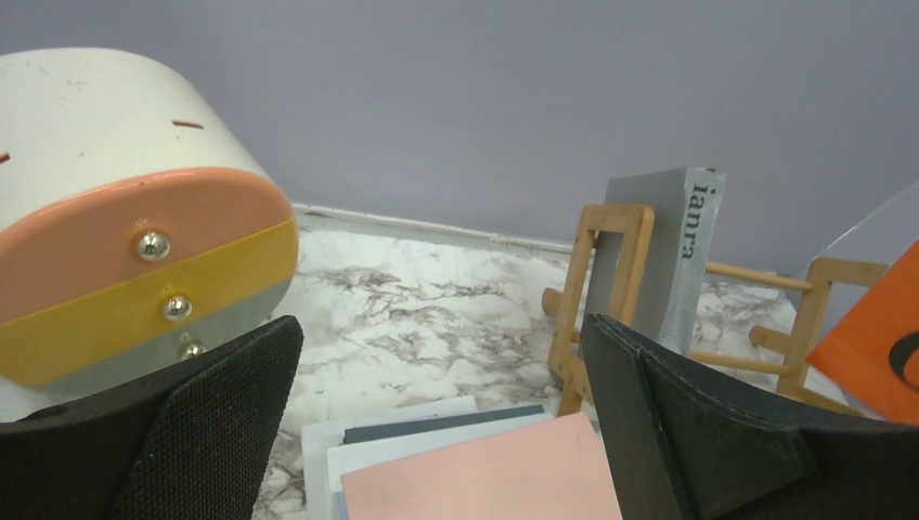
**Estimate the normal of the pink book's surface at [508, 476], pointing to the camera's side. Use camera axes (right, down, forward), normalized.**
[0.24, -0.64, -0.73]

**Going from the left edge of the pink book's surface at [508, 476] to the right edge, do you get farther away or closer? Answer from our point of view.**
Farther away

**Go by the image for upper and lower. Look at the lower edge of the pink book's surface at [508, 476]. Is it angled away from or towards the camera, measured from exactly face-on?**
Towards

